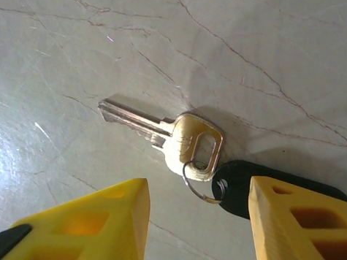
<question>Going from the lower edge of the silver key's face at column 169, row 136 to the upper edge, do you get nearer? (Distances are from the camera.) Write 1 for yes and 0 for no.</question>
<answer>1</answer>
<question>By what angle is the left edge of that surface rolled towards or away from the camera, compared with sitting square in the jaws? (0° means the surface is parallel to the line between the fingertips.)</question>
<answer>20 degrees away</answer>
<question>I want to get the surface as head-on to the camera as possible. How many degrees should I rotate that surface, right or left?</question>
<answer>turn it 27 degrees right</answer>
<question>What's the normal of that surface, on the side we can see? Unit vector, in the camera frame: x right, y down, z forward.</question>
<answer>x=-0.41, y=0.38, z=-0.83</answer>
